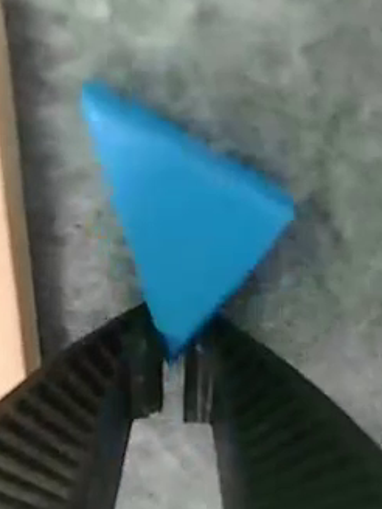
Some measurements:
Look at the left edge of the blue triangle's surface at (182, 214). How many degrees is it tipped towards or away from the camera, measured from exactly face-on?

7 degrees away from the camera

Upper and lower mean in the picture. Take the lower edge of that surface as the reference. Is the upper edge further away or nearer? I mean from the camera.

nearer

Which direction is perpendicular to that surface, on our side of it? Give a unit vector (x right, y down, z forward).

[-0.10, 0.45, -0.89]

